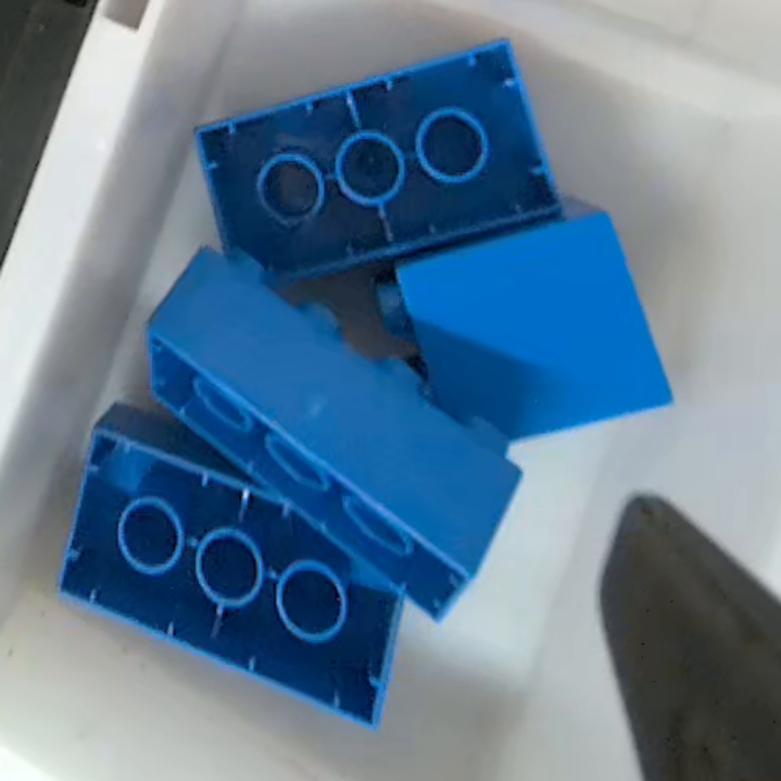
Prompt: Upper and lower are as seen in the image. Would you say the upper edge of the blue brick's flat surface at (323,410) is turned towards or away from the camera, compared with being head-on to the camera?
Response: Away from the camera

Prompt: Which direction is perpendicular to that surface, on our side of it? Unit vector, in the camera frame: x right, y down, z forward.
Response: [0.19, -0.33, -0.92]

